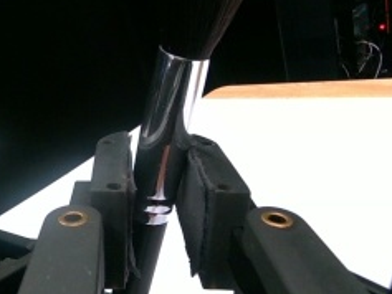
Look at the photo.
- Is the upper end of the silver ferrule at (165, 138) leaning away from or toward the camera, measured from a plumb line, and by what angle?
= Toward the camera by 3 deg.
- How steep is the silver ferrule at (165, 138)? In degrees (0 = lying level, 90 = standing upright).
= 62 deg.
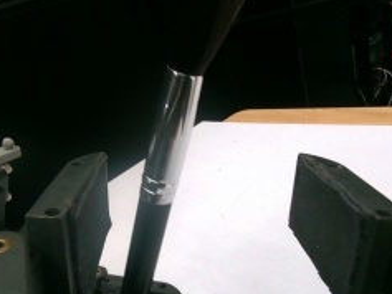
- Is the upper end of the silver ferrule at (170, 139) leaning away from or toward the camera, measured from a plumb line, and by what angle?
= Toward the camera by 1 deg.
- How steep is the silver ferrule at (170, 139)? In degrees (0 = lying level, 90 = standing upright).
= 57 deg.
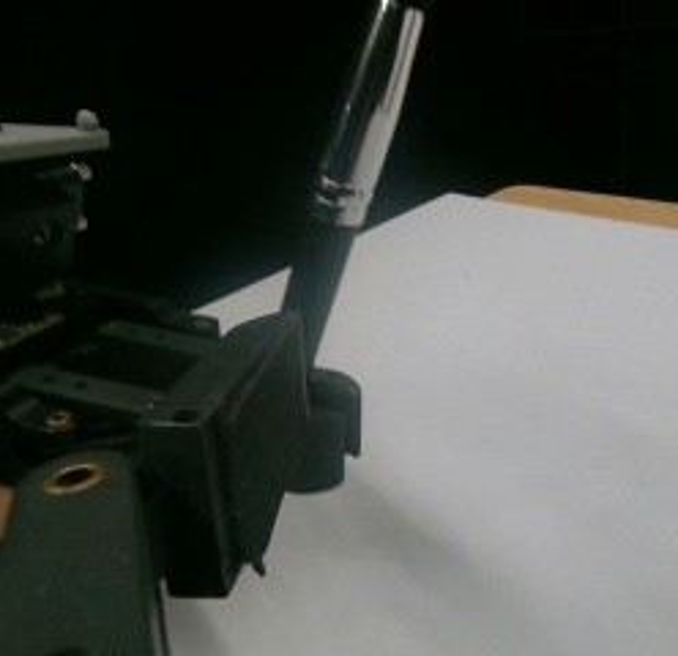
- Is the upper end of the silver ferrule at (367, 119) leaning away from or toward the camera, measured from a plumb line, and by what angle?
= Toward the camera by 2 deg.
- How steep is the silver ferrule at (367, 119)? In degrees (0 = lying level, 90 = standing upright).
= 58 deg.
